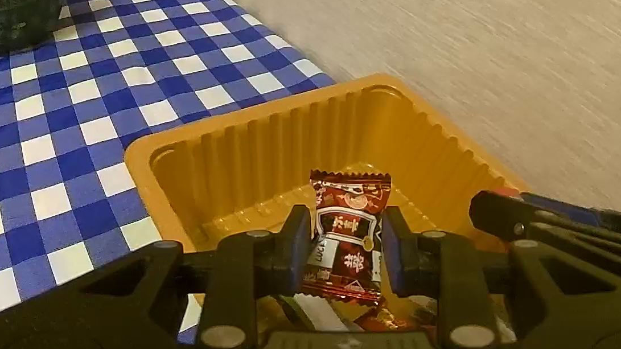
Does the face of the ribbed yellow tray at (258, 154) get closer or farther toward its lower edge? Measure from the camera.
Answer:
Farther
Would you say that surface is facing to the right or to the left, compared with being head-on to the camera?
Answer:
Right
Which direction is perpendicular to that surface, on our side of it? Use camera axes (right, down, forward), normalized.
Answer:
(0.60, 0.45, -0.66)
